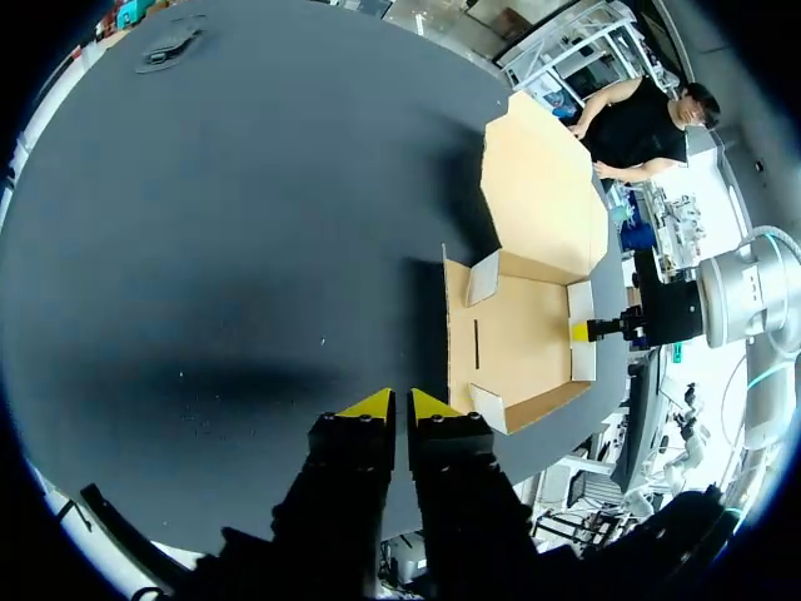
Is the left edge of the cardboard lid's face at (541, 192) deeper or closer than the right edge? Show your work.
Normal (right, down, forward): x=0.43, y=0.17, z=-0.88
Result: Closer

